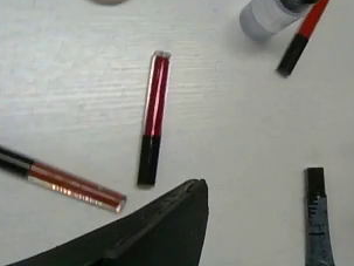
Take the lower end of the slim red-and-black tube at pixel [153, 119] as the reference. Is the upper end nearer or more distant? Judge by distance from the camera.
more distant
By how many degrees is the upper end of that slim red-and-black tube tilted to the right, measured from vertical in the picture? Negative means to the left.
7
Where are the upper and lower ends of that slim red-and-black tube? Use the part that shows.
[162, 51] and [145, 186]
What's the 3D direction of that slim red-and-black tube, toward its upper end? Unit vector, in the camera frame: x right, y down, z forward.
[0.11, -0.98, 0.19]
